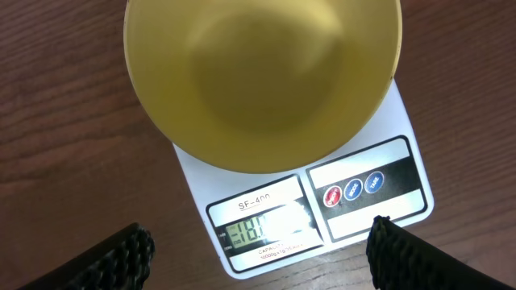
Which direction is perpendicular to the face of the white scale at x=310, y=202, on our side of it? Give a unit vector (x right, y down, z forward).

x=-0.05, y=0.13, z=-0.99

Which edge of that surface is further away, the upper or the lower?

Lower

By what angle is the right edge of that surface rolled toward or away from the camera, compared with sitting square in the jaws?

Toward by 3°

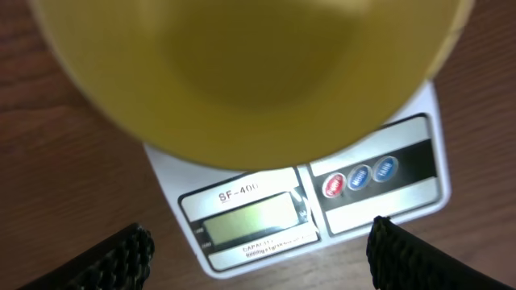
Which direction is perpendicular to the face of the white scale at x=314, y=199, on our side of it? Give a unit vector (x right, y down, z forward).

x=0.02, y=0.26, z=-0.97

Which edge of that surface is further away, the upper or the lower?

Lower

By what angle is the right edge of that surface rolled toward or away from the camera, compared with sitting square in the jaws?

Away by 2°

